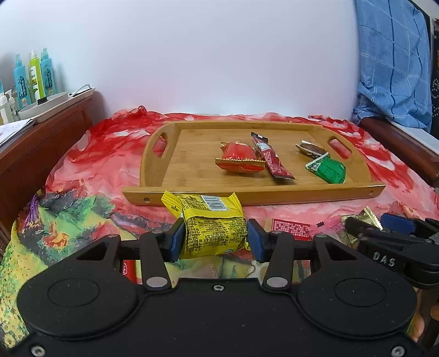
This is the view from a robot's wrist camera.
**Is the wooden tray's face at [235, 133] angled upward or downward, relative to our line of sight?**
Upward

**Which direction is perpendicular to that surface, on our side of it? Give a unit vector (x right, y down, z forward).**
(0.00, -0.82, -0.57)

